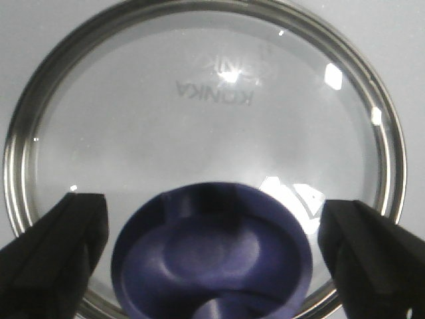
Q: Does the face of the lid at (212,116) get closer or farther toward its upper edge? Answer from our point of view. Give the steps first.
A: Normal (right, down, forward): x=0.03, y=0.33, z=-0.94
Result: closer
